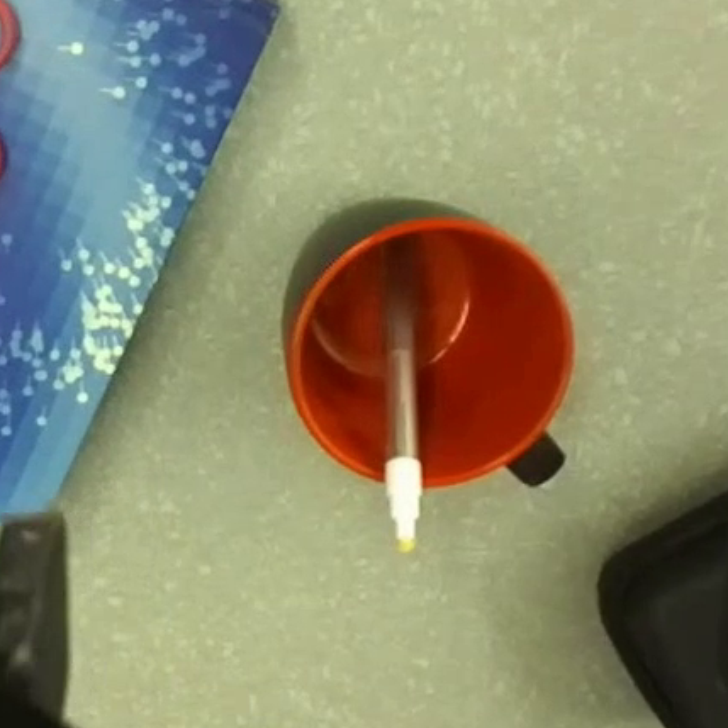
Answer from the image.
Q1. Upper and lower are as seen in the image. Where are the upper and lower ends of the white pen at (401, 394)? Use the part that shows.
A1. (399, 237) and (404, 552)

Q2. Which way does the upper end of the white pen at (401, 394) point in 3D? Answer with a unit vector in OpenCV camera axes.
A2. (0.00, -0.86, 0.52)

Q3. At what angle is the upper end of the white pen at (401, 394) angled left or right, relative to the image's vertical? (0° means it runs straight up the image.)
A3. Left by 1 degree.

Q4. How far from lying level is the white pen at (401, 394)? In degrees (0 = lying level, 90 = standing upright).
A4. 50 degrees.

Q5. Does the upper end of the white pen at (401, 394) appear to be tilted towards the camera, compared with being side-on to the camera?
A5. No.

